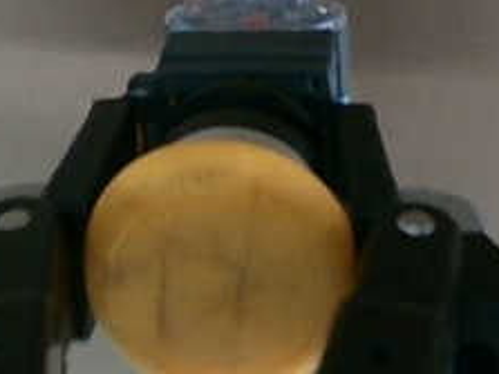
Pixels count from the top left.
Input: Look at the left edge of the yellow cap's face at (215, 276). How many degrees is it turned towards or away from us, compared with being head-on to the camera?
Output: 7 deg away from us
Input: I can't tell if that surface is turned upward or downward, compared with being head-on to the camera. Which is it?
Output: downward
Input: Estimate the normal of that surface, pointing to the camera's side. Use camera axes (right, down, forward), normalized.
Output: x=-0.07, y=0.48, z=-0.87
